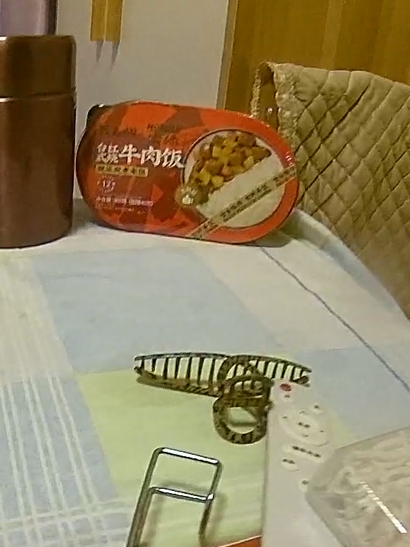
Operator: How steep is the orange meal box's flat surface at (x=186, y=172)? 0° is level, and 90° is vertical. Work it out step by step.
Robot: Normal (right, down, forward): (0.05, 0.16, -0.99)
Up: (0.16, -0.89, -0.42)
Result: 74 degrees
